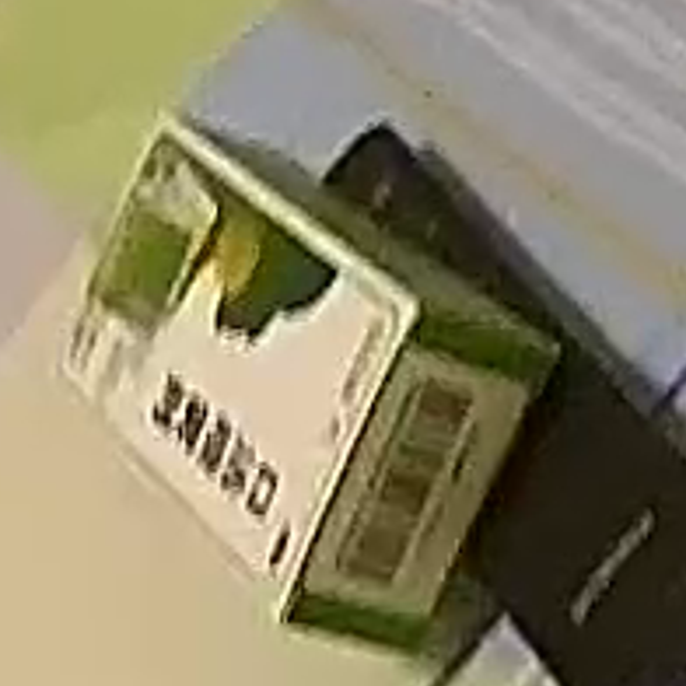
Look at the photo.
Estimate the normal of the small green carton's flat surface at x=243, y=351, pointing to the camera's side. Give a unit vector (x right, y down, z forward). [-0.80, -0.27, -0.54]
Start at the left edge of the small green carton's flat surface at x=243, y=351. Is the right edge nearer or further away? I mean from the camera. Nearer.
